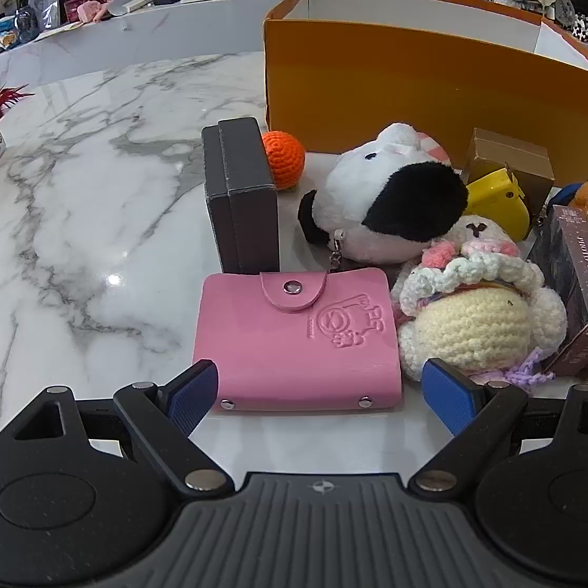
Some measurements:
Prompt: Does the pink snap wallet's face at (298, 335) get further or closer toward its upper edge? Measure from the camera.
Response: further

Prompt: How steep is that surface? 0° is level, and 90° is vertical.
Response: 2°

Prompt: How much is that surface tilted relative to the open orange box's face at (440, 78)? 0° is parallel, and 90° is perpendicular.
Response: 88°

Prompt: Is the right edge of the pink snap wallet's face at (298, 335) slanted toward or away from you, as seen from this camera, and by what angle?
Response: 3° toward

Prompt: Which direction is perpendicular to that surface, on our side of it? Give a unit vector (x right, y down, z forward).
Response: [-0.05, -0.56, -0.83]

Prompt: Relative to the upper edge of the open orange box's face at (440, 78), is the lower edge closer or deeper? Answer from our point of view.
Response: deeper

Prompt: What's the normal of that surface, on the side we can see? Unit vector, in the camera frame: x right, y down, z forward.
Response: [-0.16, 0.81, -0.57]

